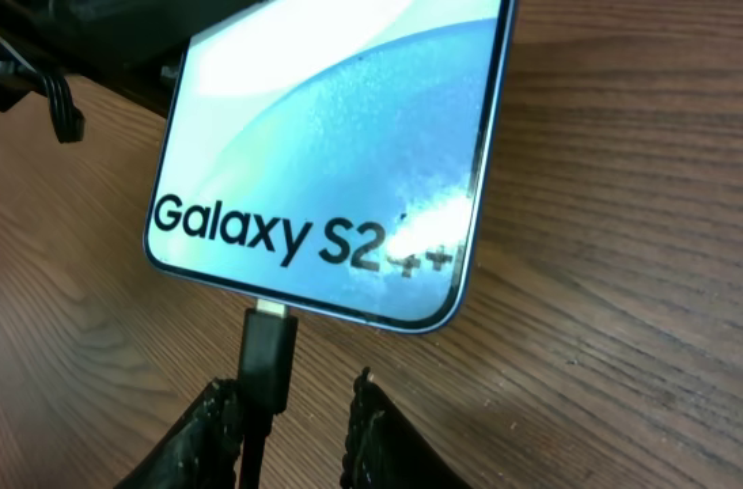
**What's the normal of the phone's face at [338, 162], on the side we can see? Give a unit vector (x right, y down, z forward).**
x=-0.28, y=-0.14, z=-0.95

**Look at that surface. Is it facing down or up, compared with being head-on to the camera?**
up

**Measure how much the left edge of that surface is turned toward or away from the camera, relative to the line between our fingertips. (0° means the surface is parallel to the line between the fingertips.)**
25° away

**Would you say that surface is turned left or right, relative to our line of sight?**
left

